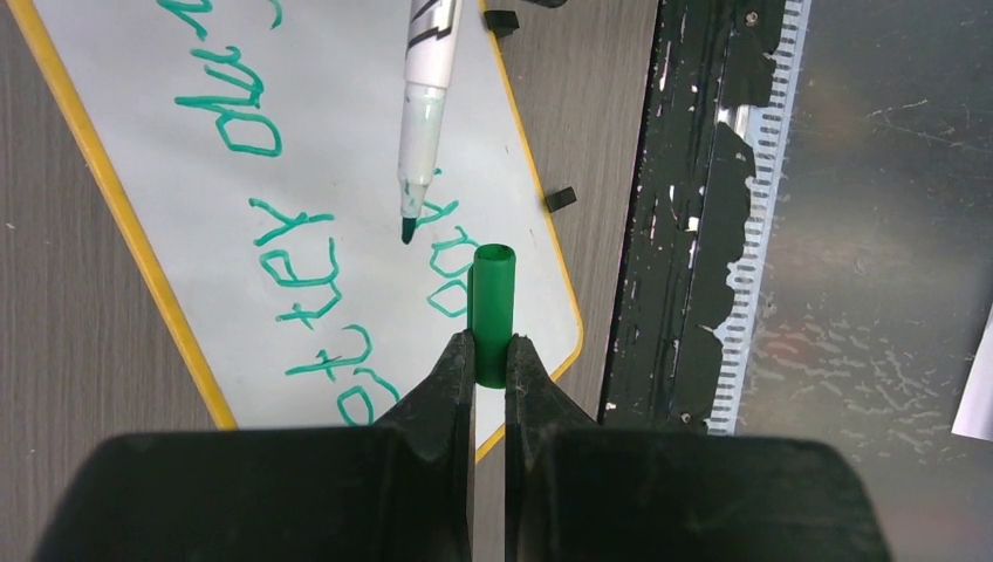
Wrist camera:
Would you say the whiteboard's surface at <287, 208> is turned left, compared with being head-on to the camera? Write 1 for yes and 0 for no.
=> 0
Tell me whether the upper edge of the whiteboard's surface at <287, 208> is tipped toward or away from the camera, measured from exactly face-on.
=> Away
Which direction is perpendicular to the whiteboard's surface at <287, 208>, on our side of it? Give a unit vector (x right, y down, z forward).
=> [0.77, -0.11, -0.63]
